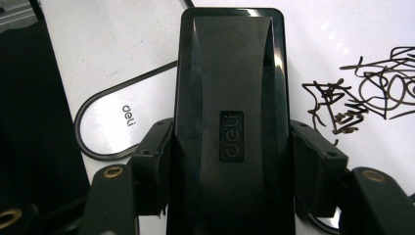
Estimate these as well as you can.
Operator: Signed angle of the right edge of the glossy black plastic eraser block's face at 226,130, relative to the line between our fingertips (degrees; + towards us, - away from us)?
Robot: 3
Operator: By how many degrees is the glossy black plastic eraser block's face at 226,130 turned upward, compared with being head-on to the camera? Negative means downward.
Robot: 11
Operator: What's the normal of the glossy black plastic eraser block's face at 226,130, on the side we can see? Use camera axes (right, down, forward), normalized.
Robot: [-0.04, -0.26, -0.97]
